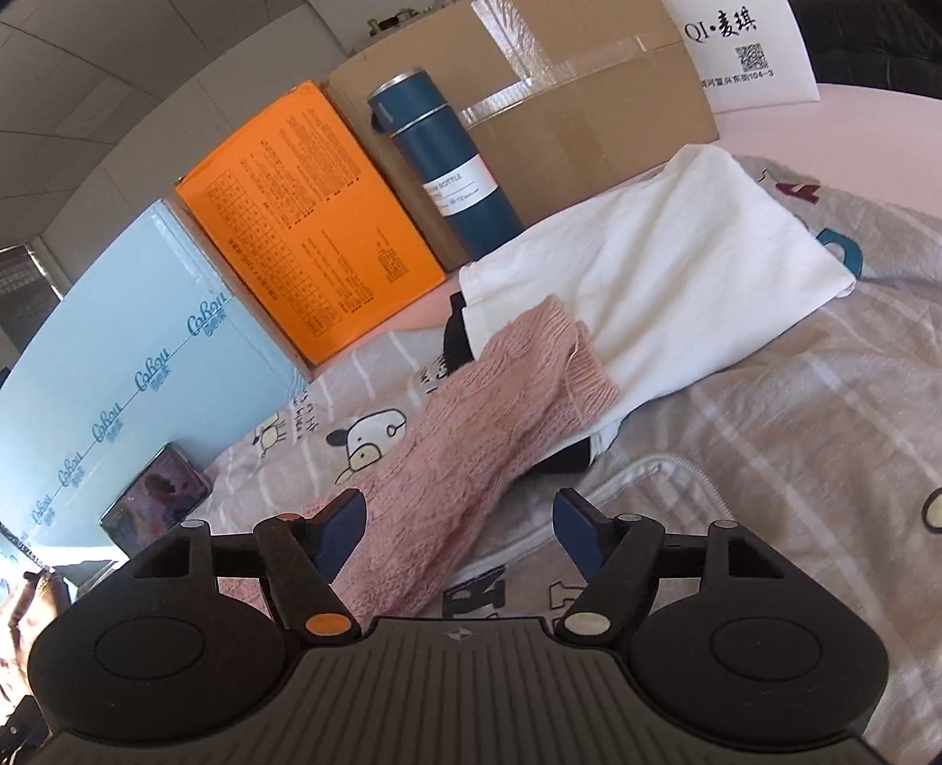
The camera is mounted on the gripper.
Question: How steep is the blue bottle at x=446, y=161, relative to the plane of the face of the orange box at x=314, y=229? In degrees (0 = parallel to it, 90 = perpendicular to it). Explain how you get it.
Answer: Ends: upper x=395, y=77; lower x=495, y=250
Axis, lower to upper (right, down, forward): x=-0.45, y=-0.71, z=-0.53
Other normal: x=0.17, y=0.48, z=-0.86
Result: 2°

